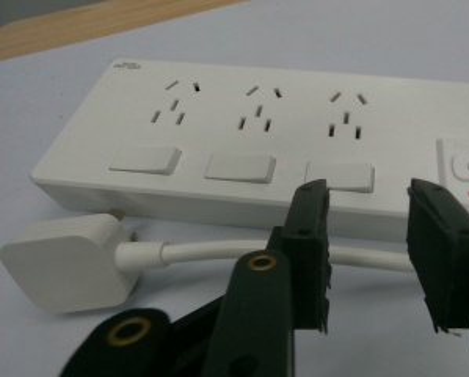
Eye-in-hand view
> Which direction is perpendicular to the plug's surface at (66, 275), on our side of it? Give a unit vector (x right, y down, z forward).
x=-0.16, y=0.48, z=-0.86
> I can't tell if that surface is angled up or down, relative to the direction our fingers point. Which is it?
Down.
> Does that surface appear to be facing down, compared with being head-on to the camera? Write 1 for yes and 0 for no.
1
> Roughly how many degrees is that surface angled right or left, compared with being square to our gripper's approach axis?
Right by 5°.
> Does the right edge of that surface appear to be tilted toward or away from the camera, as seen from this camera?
Toward.
